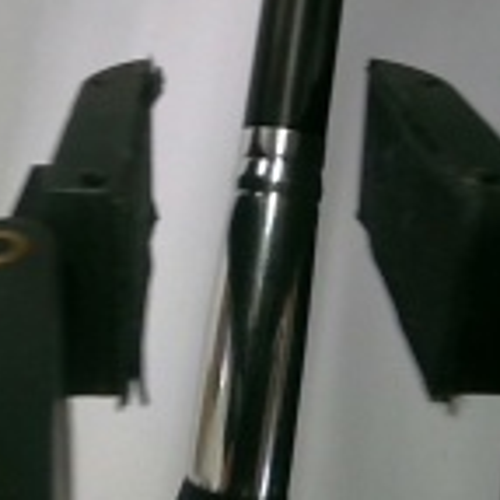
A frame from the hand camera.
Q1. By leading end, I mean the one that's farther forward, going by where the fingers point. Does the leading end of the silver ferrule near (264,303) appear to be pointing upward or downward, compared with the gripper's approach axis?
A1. up

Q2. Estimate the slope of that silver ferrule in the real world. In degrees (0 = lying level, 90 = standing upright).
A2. 6 deg

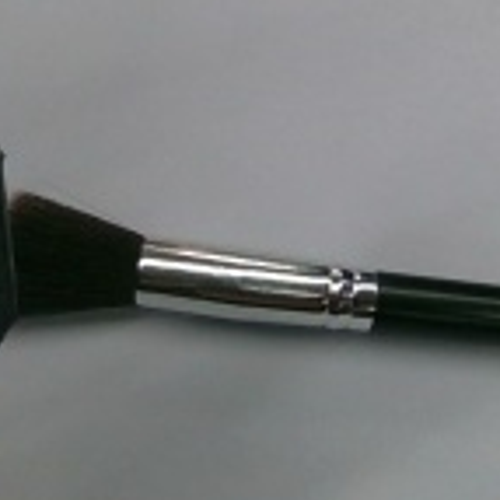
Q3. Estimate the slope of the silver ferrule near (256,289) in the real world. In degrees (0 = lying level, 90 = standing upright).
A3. 0 deg

